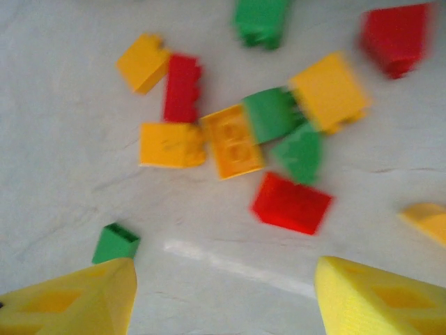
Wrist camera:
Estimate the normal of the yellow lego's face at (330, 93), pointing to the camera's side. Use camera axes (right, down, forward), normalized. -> x=-0.30, y=0.05, z=-0.95
